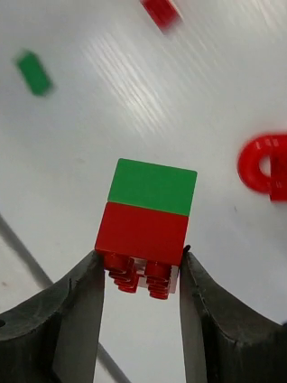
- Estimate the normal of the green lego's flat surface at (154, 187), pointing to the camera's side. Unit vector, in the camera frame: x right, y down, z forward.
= [-0.04, -0.46, -0.89]
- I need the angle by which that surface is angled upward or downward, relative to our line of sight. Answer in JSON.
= {"direction": "up", "degrees": 28}
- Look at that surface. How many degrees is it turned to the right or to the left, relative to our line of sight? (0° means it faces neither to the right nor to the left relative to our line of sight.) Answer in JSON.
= {"direction": "left", "degrees": 1}
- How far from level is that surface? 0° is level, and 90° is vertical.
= 44 degrees
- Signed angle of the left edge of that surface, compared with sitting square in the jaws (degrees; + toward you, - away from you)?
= 0
